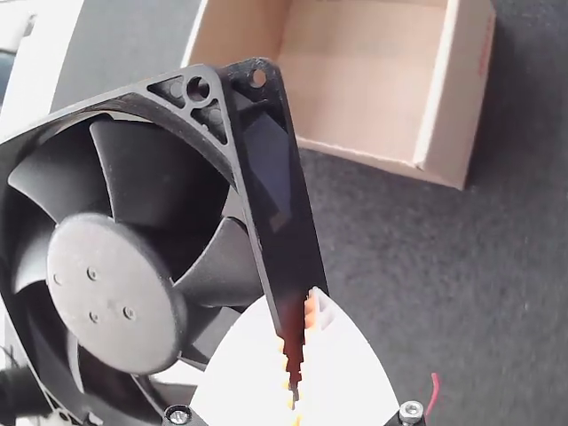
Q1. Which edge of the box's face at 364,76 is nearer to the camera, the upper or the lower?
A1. lower

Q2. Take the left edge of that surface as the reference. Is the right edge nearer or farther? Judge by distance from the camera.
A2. nearer

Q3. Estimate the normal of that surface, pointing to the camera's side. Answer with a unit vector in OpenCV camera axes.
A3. x=-0.56, y=-0.07, z=-0.83

